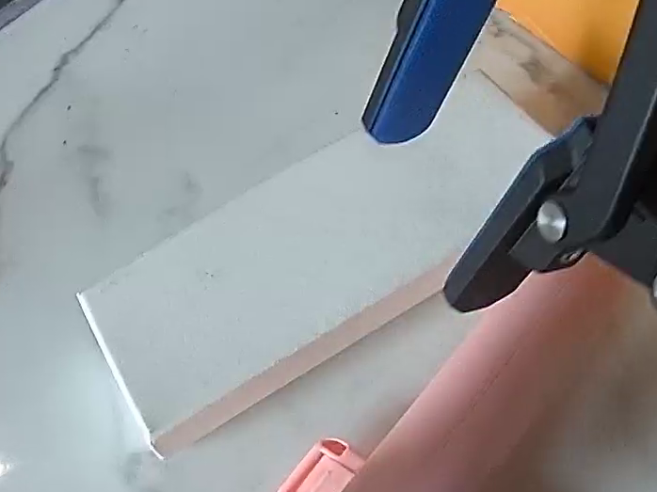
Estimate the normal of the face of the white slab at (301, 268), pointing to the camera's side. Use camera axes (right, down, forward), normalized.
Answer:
x=-0.13, y=-0.54, z=-0.83
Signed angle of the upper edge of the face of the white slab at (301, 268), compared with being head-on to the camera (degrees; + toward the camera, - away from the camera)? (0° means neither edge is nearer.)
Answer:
-31
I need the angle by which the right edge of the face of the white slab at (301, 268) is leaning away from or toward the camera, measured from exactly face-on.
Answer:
Toward by 11 deg.
